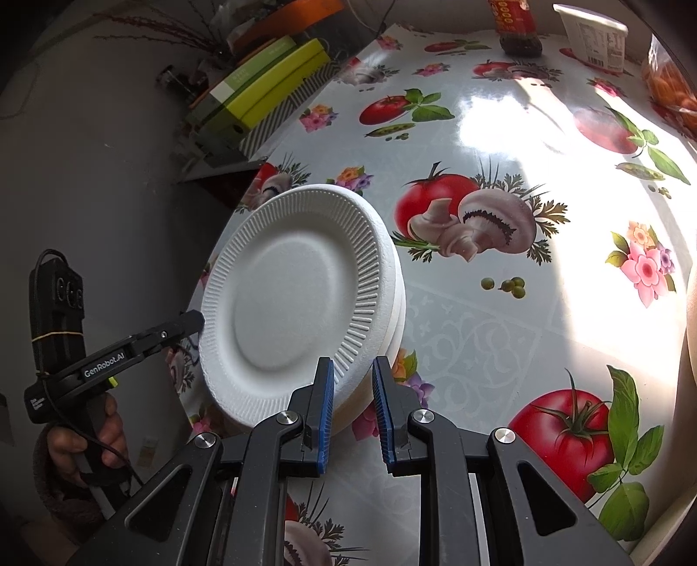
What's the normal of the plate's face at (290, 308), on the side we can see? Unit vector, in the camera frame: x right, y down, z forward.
(-0.50, -0.35, -0.79)
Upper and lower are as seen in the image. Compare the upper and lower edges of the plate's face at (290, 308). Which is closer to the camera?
the lower edge
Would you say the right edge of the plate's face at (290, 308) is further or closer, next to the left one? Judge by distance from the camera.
closer
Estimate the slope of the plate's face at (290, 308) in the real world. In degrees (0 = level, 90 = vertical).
4°
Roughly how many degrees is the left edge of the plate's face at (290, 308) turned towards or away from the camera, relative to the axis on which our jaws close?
away from the camera by 30°
